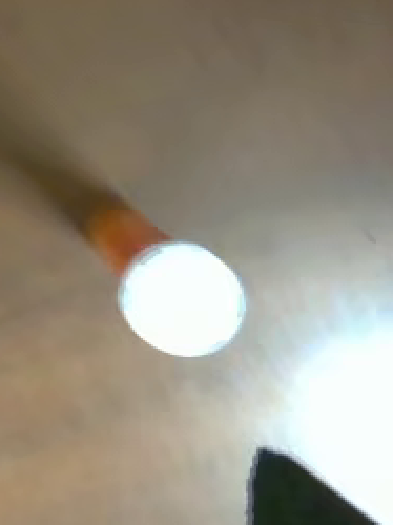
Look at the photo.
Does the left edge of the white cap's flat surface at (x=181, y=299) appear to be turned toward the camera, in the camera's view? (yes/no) Yes.
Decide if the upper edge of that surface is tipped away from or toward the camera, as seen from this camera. Toward.
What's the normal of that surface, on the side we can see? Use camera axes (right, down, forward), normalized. [0.22, 0.17, -0.96]
